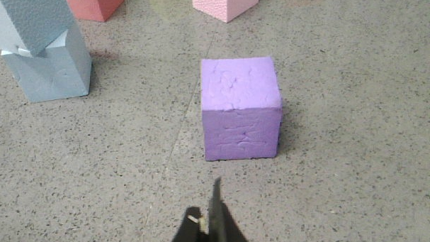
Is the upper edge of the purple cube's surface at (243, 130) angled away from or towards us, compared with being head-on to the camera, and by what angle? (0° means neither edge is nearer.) towards by 47°
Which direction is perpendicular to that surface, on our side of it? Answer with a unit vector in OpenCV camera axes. (0.05, 0.71, -0.70)
